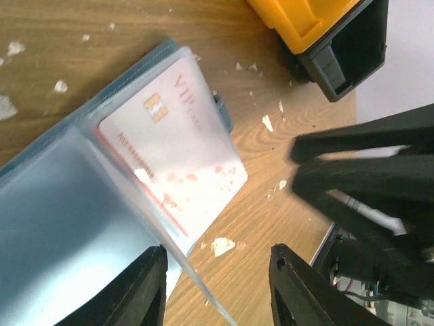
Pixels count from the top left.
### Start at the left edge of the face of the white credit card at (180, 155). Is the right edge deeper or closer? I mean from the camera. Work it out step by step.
Normal (right, down, forward): [0.72, 0.16, -0.68]
Result: deeper

